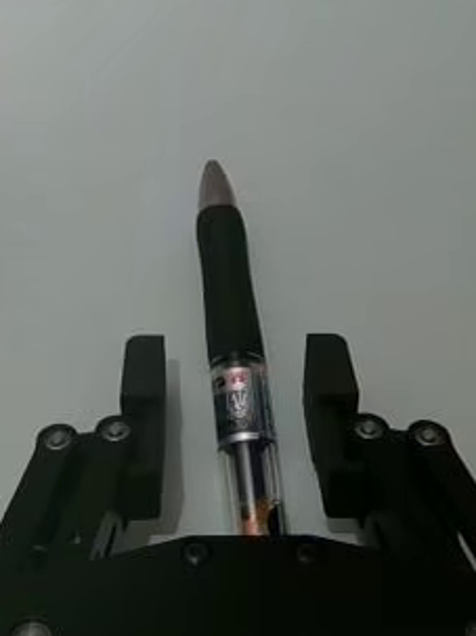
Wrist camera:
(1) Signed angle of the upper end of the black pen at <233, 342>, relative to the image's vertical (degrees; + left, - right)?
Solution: 7
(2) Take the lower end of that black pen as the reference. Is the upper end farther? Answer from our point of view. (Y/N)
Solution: Y
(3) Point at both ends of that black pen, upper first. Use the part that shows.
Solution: <211, 162> and <257, 536>
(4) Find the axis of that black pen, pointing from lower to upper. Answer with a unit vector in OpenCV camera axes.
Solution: (-0.11, -0.87, 0.48)
